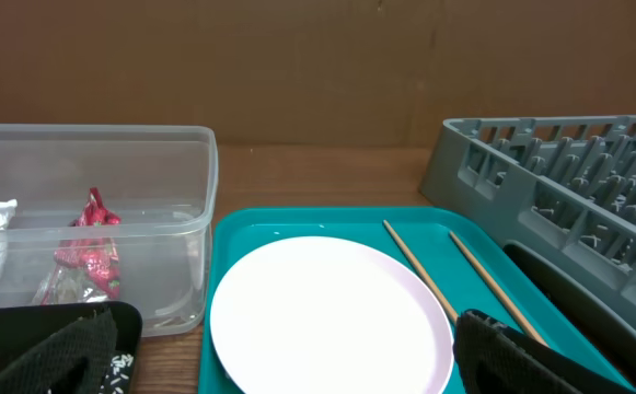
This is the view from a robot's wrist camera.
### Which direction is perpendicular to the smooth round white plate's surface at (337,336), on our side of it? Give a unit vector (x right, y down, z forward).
[0.12, -0.85, -0.51]

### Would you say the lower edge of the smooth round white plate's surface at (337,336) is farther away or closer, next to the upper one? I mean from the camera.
Closer.

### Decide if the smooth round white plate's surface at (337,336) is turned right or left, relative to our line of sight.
Right.

